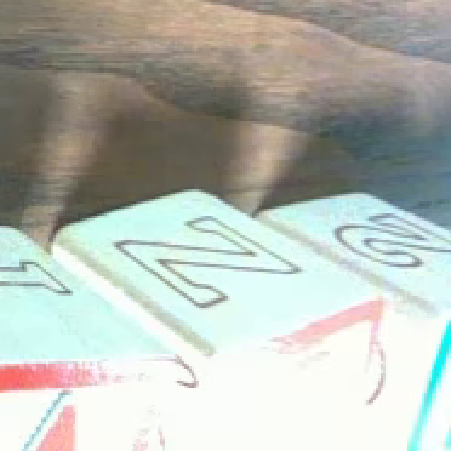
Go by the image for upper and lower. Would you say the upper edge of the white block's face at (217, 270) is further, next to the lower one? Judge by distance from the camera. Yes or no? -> yes
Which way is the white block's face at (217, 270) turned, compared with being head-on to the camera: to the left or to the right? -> right
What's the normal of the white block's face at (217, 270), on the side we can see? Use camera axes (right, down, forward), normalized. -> (0.25, -0.87, -0.42)
